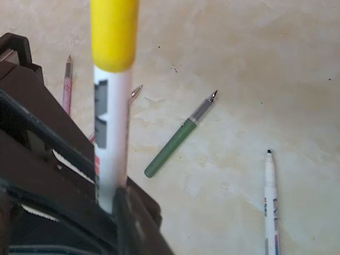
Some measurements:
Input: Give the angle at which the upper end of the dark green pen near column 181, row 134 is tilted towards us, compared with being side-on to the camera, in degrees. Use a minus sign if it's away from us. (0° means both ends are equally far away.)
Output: -4
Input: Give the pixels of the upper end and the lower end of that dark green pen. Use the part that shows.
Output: column 217, row 91 and column 146, row 176
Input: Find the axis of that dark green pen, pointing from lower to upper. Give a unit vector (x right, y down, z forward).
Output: x=0.66, y=-0.74, z=0.07
